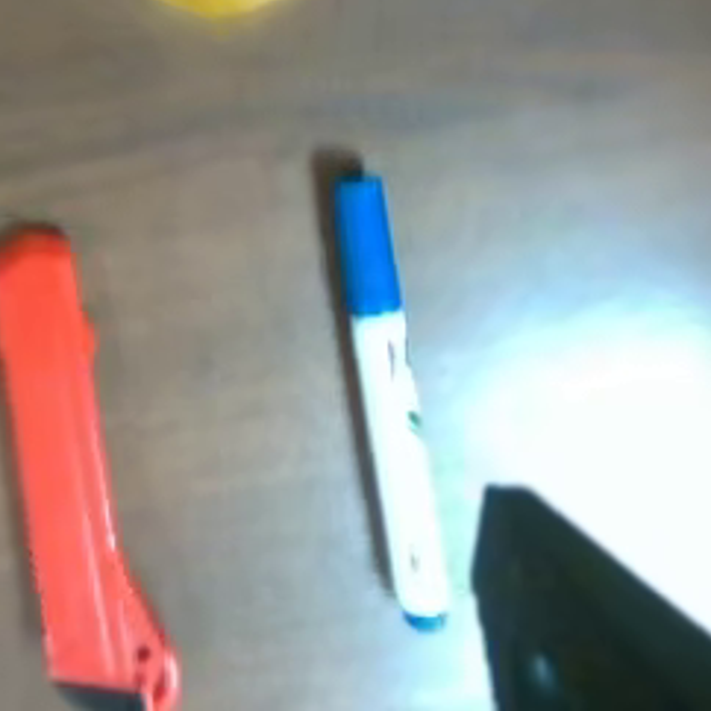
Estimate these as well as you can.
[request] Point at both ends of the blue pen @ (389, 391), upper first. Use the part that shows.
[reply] (353, 176) and (428, 630)
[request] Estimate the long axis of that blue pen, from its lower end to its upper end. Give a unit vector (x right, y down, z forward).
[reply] (-0.15, -0.91, -0.39)
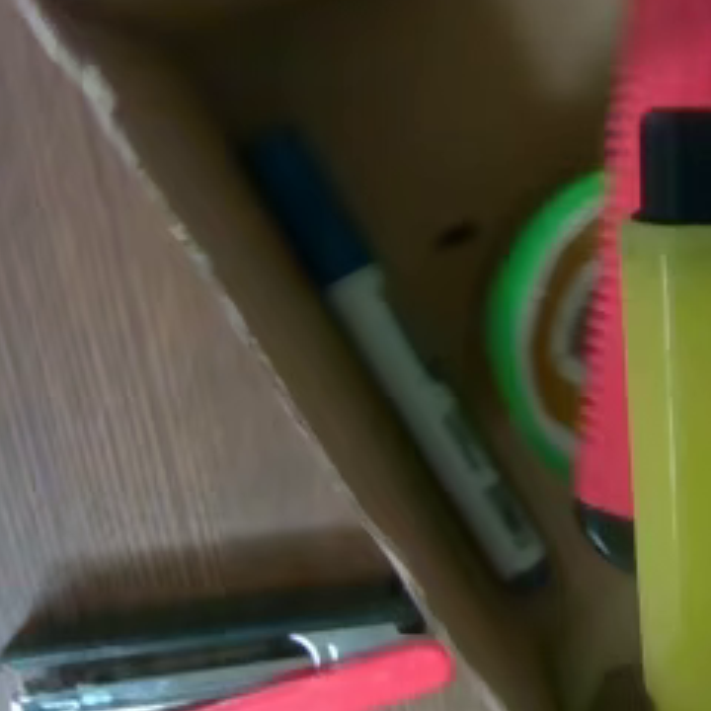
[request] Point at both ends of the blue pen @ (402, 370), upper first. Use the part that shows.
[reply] (257, 135) and (536, 585)
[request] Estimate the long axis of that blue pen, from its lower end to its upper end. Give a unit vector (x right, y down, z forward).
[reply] (-0.50, -0.85, -0.17)
